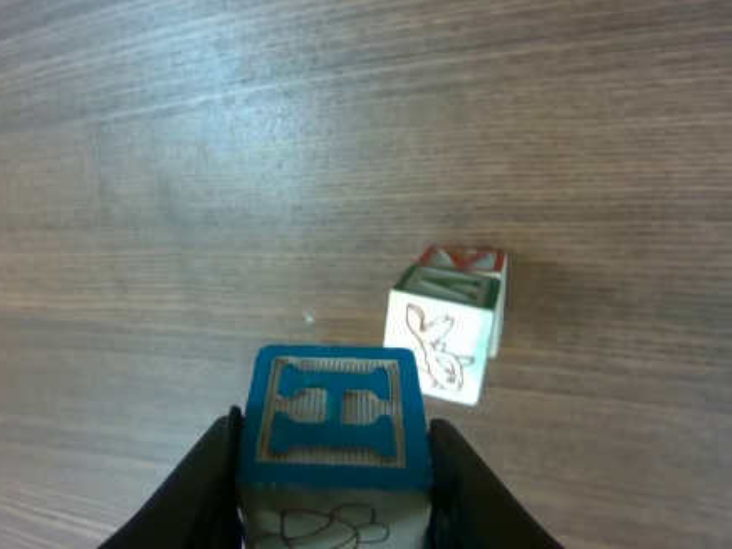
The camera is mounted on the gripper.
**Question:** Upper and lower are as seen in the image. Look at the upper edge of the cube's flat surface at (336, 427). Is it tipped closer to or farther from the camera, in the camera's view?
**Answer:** Farther.

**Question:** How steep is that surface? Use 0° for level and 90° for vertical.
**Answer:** 68 degrees.

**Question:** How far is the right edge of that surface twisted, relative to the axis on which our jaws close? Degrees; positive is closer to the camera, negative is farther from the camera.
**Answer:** 1

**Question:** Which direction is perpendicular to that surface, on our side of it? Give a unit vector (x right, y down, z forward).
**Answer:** [0.02, -0.75, -0.66]

